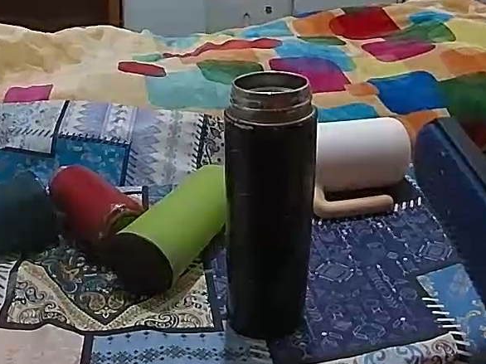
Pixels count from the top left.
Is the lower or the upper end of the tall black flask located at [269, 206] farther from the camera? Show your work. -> Ends: upper [270, 71]; lower [265, 338]
Axis, lower to upper (right, down, forward): [-0.01, -0.89, -0.45]
Result: Lower.
